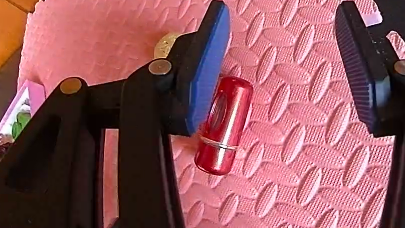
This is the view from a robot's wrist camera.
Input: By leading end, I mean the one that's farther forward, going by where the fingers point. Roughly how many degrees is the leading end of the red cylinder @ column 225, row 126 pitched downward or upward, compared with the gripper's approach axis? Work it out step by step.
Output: Ends: upper column 240, row 77; lower column 210, row 174
Axis, lower to upper (right, down, forward): x=0.31, y=-0.95, z=-0.09
Fingers: x=0.21, y=-0.76, z=0.61
Result: 41 degrees up
